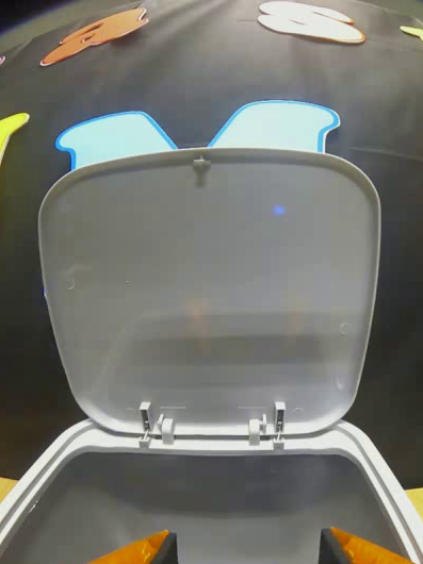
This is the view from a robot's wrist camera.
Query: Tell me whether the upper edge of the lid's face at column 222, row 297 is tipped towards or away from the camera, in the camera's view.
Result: towards the camera
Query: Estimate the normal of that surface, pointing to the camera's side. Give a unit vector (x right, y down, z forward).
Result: [-0.12, 0.17, -0.98]
